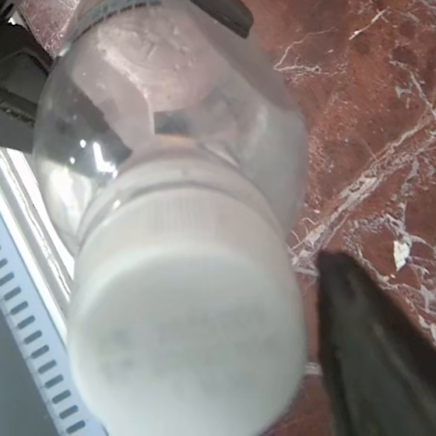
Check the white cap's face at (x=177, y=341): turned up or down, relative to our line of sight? Down
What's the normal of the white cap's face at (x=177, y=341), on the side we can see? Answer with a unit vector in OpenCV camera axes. (0.08, 0.53, -0.85)
